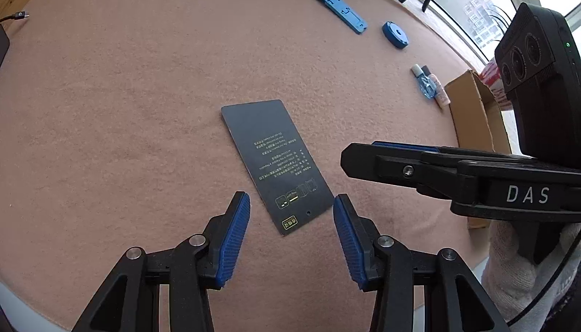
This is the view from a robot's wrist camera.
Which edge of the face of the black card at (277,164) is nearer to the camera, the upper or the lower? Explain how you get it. Normal (right, down, forward): [0.39, -0.22, -0.89]
Result: lower
